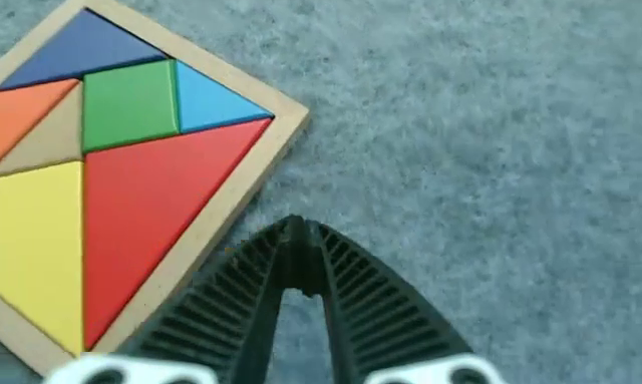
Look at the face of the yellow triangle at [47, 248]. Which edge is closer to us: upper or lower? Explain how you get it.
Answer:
Normal (right, down, forward): (-0.07, -0.33, -0.94)
Result: lower
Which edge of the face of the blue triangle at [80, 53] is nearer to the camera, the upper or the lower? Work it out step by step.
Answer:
Normal (right, down, forward): (-0.04, -0.33, -0.94)
Result: lower
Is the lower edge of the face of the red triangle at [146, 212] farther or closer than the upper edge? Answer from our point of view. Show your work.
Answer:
Normal (right, down, forward): (0.02, -0.29, -0.96)
Result: closer
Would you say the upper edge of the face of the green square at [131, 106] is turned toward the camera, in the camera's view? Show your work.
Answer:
Normal (right, down, forward): (-0.07, -0.35, -0.93)
Result: no
